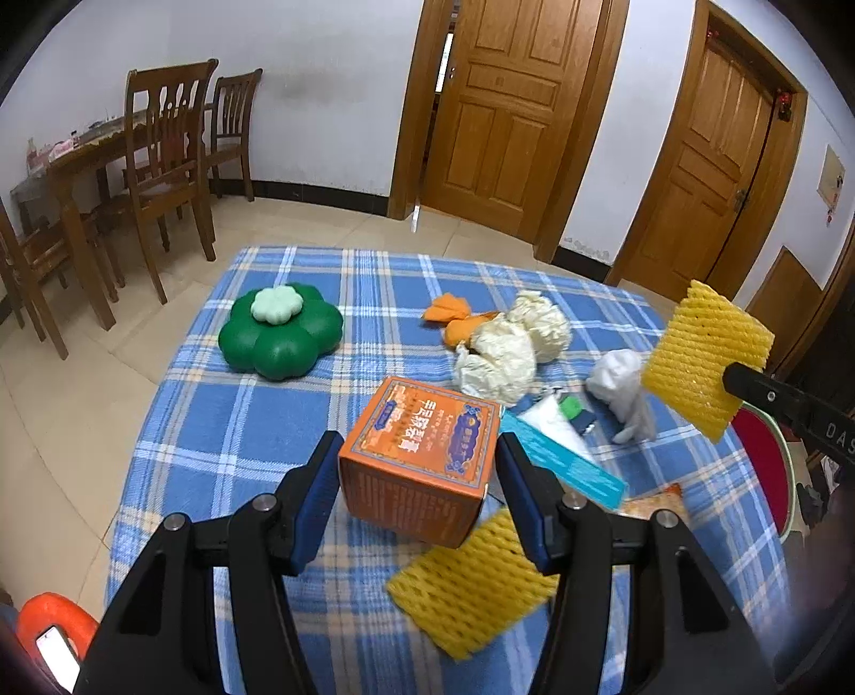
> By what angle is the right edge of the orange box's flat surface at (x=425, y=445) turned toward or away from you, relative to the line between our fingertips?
4 degrees away
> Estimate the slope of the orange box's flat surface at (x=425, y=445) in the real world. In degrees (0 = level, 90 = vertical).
8 degrees
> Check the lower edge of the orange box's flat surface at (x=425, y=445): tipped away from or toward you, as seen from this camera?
Toward
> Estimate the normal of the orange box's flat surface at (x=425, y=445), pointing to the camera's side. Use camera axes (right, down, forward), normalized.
x=0.09, y=-0.80, z=-0.60
